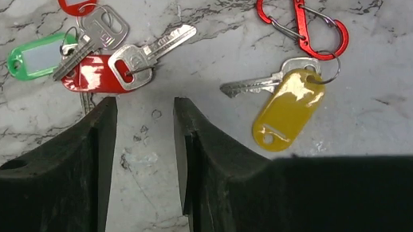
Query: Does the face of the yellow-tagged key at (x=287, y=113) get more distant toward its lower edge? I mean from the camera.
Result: yes
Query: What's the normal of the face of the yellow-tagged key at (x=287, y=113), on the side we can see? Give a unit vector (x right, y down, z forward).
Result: x=-0.09, y=0.24, z=-0.97
